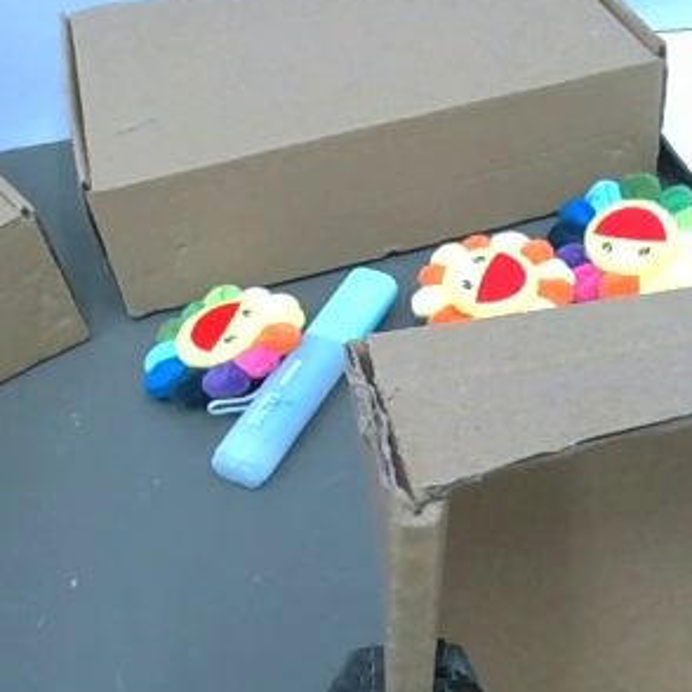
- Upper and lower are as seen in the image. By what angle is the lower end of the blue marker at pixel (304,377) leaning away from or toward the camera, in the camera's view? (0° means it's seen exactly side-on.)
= Toward the camera by 34°.
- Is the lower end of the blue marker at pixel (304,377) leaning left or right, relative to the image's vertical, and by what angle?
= Left by 34°.
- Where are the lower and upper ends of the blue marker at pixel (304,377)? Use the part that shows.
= (231,483) and (379,268)
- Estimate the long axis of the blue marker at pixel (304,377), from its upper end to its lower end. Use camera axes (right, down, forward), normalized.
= x=-0.45, y=0.66, z=-0.60
